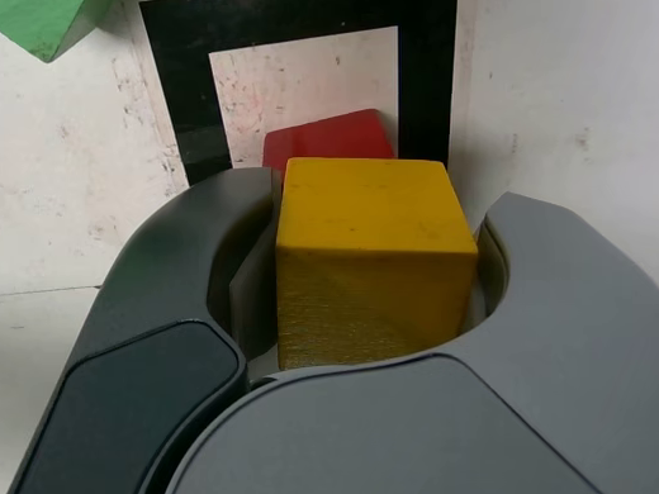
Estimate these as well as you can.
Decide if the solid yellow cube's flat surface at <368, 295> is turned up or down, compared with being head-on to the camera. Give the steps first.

Normal (right, down, forward): (0.00, 0.51, -0.86)
Result: down

